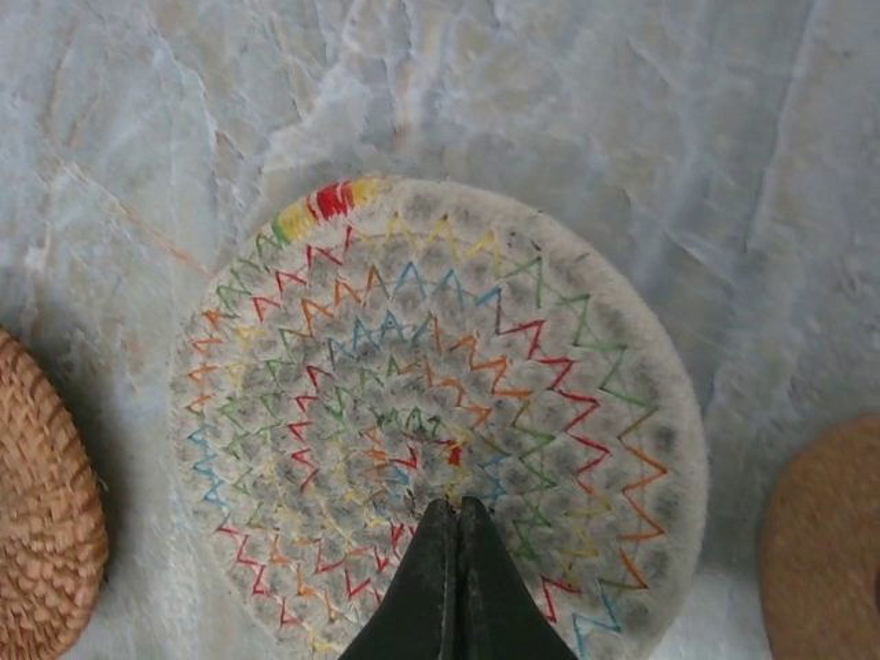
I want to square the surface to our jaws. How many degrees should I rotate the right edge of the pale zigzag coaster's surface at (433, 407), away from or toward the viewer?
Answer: Turn it 22 degrees away from the viewer
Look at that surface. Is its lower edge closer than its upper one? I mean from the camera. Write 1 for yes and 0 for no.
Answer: 0
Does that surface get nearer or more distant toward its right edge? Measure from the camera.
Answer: Nearer
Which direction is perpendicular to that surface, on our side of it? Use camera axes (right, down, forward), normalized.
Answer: (-0.40, 0.16, -0.90)
